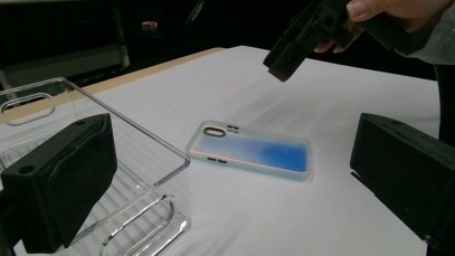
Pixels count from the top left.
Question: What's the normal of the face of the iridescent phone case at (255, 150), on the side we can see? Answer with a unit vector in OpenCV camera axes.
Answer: [0.03, -0.84, -0.54]

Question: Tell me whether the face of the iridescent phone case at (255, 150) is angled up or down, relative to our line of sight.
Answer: up

